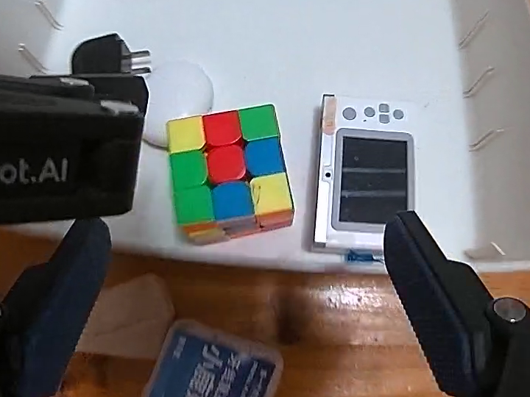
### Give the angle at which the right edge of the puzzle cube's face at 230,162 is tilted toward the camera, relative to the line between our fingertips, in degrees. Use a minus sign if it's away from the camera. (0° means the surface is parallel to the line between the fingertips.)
4

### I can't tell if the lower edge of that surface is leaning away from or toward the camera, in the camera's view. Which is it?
toward

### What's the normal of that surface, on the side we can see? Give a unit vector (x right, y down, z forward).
[-0.03, -0.21, -0.98]

